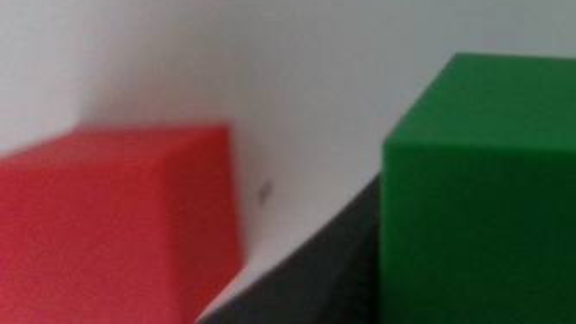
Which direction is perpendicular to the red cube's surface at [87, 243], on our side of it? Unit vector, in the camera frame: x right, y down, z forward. [-0.19, 0.20, -0.96]
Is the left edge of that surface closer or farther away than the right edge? farther away
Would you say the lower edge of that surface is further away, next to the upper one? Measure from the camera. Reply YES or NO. YES
